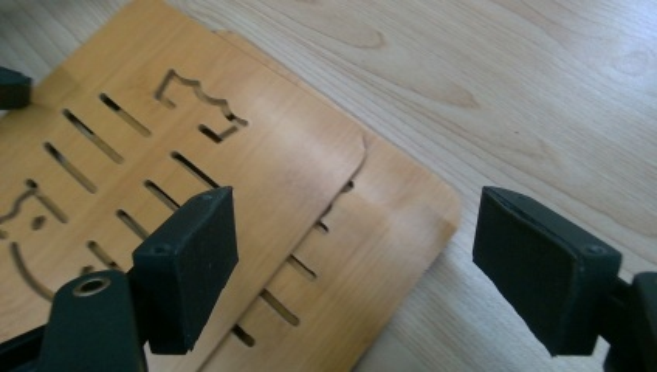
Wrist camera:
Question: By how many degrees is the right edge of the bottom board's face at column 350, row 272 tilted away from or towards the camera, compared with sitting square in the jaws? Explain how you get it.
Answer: Normal (right, down, forward): x=-0.06, y=-0.30, z=-0.95
Line between the fingertips: x=1.00, y=0.01, z=0.01
Result: towards by 4°

